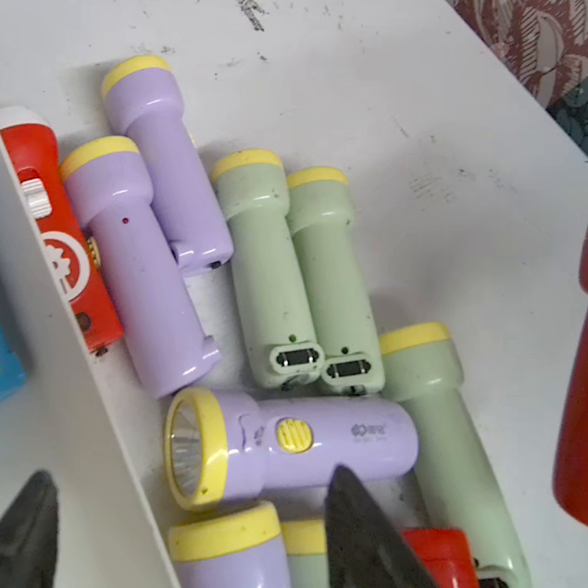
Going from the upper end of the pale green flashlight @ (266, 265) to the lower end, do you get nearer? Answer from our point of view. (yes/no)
Yes.
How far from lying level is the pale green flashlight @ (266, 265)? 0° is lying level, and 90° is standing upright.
4°.
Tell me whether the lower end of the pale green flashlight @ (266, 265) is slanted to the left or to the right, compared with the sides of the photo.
Right.
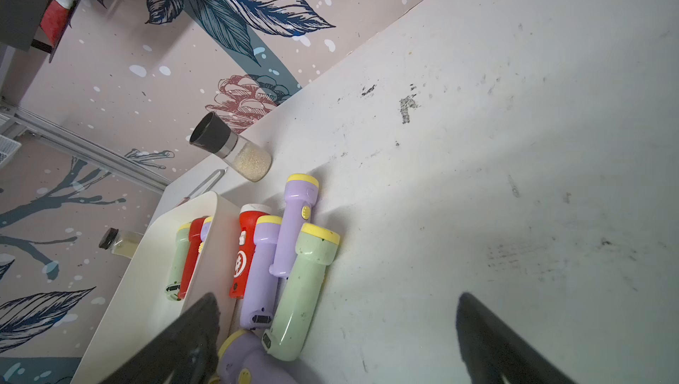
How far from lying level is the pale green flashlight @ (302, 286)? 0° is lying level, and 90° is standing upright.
4°.
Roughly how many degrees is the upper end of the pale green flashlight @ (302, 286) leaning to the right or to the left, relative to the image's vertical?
Right by 19°.
